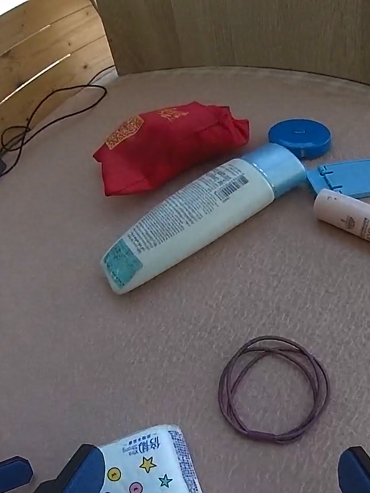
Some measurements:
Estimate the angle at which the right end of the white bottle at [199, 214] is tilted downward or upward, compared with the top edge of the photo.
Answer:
up by 32 degrees
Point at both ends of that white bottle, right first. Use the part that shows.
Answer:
[298, 158] and [106, 281]
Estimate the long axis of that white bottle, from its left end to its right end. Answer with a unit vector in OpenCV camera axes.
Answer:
(0.82, -0.57, 0.04)
